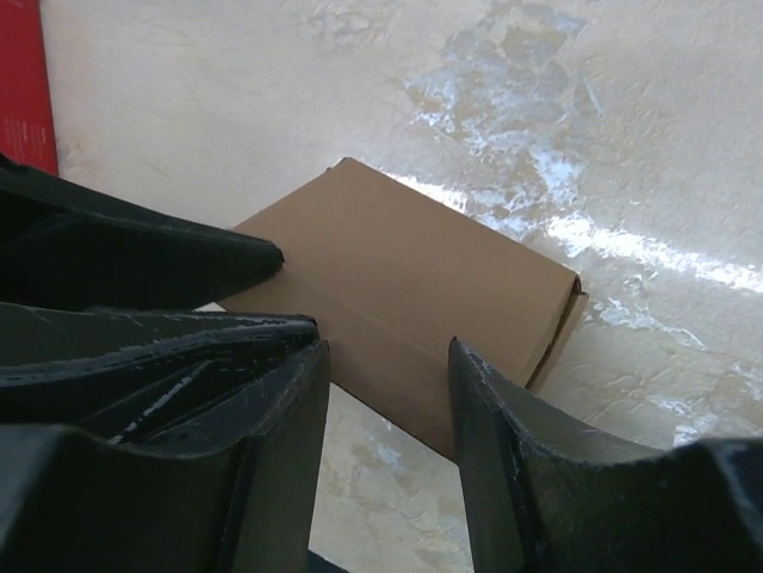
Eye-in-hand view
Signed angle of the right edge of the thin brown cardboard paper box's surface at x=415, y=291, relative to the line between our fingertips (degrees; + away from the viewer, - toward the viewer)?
8
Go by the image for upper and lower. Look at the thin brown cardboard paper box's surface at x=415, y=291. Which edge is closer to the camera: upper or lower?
Lower.
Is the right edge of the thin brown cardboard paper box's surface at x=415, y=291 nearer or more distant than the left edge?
More distant.
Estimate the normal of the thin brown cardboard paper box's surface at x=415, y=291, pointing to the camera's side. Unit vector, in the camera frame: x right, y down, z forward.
[0.12, -0.66, -0.74]
